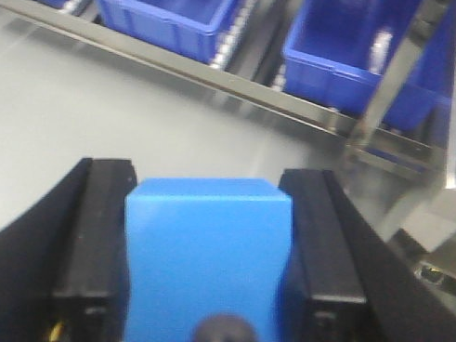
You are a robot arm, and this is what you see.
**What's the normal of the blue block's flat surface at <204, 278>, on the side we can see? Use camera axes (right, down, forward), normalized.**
x=0.11, y=0.13, z=-0.98

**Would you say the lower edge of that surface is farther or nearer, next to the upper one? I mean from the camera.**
Farther.

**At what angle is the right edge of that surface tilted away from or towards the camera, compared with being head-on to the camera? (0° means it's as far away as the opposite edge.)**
4 deg away from the camera.

